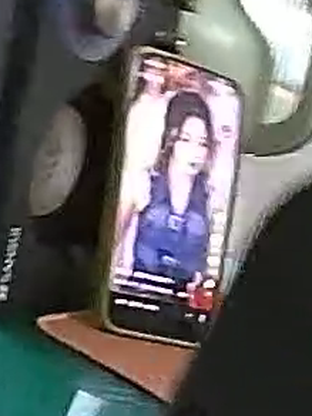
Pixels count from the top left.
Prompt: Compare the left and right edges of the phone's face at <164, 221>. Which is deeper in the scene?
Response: Right

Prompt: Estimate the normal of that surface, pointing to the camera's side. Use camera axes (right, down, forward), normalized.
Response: [0.63, 0.13, -0.77]

